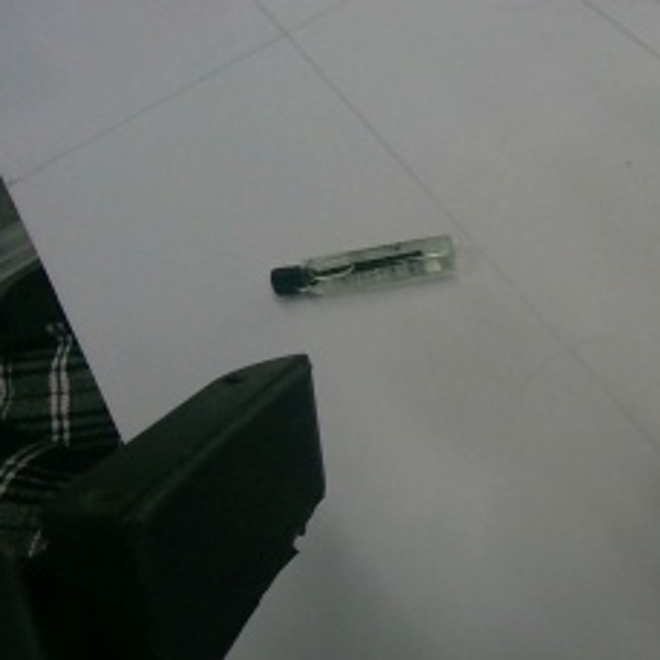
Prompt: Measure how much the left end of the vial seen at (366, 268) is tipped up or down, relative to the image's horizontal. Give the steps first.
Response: Ends: left (272, 285); right (454, 252)
Result: Down by 10 degrees

